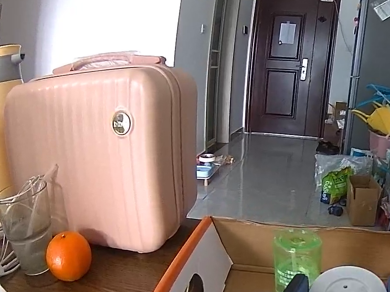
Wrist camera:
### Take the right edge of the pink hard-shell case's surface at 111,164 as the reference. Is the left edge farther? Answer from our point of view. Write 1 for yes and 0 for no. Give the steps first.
Normal (right, down, forward): [-0.32, 0.25, -0.92]
Result: 1

